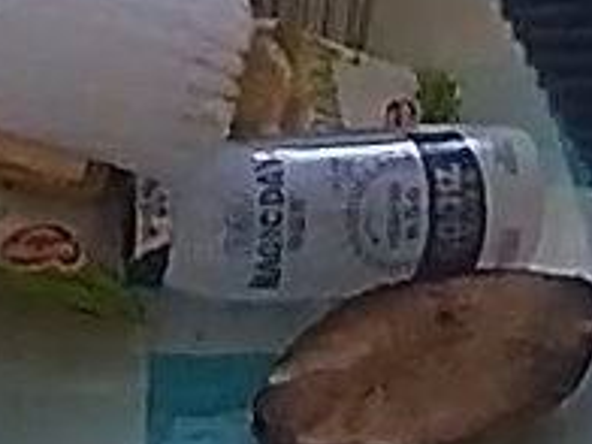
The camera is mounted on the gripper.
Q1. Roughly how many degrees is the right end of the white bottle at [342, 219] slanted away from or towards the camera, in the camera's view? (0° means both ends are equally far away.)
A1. Away by 9°

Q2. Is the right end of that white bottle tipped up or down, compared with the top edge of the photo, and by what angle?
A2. Up by 7°

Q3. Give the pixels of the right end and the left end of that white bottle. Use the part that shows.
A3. [545, 190] and [138, 239]

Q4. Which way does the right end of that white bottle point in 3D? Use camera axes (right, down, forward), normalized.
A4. x=0.99, y=-0.07, z=0.13

